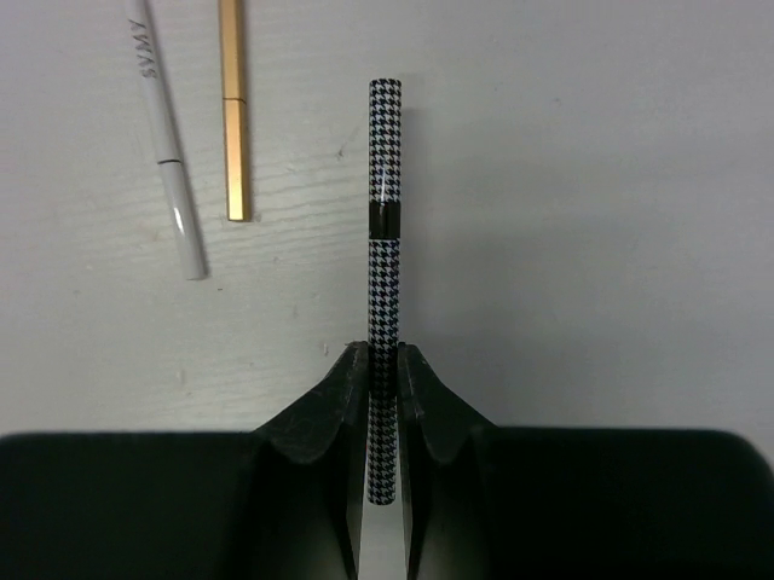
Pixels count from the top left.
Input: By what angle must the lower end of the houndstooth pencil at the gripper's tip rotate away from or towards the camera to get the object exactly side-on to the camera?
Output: turn it towards the camera by 7 degrees
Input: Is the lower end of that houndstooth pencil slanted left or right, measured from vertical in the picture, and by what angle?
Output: left by 1 degree
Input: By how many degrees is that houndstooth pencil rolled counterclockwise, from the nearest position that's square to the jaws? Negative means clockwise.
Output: -1
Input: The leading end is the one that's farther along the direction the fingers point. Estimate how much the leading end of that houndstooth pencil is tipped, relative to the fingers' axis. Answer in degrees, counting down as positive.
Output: -46
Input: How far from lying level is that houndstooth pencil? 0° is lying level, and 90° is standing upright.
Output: 0 degrees
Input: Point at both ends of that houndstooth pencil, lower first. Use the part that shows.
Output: column 381, row 504 and column 385, row 79
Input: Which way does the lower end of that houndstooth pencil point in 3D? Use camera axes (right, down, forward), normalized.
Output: x=-0.01, y=1.00, z=0.10
